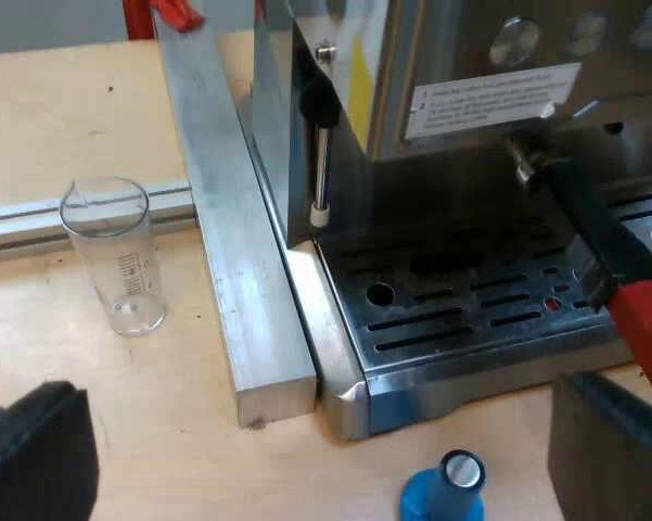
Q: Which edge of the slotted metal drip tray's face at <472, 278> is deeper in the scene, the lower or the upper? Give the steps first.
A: Normal (right, down, forward): x=0.07, y=-0.63, z=-0.77
Result: Upper
